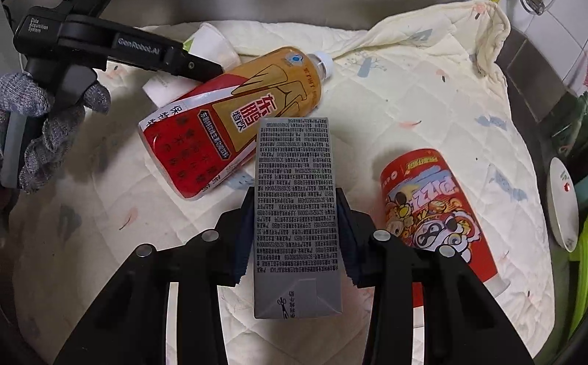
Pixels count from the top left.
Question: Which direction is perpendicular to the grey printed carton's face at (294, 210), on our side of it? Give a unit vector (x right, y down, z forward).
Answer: (0.06, -0.31, -0.95)

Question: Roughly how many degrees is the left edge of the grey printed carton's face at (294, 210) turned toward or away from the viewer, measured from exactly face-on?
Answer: 3° toward

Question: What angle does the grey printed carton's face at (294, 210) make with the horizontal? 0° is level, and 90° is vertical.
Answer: 3°

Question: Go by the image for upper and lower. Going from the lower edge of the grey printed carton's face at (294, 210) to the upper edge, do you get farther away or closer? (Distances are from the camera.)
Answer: Farther away

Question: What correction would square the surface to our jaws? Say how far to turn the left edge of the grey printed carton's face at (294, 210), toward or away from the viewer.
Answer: Turn it 3° away from the viewer

